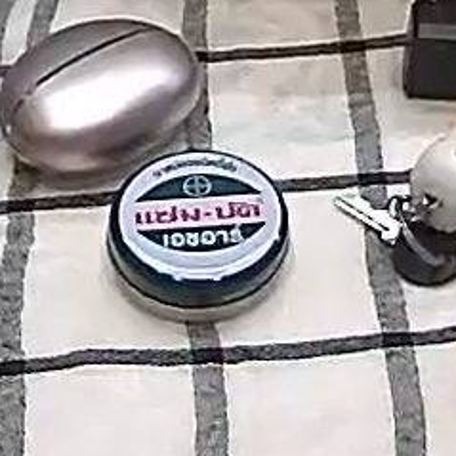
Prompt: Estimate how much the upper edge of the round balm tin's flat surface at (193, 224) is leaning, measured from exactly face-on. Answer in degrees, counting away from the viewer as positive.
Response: 37

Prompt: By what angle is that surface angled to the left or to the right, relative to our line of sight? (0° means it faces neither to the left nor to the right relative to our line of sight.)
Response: 1 degree right

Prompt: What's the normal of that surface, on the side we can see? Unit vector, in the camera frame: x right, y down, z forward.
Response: [0.04, -0.59, -0.80]

